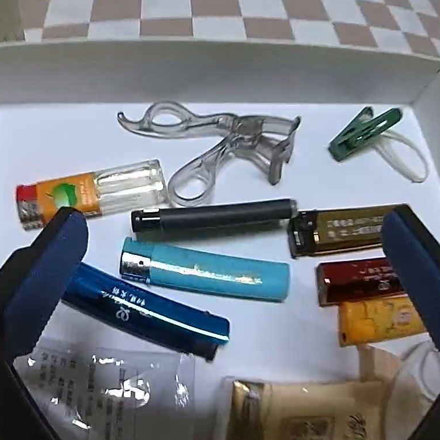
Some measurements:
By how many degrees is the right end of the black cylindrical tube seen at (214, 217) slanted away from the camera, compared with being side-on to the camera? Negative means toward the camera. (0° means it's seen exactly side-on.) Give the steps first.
Ends: right (298, 207); left (131, 223)
Axis, left to right (right, down, forward): [0.98, -0.10, 0.14]
Result: 8
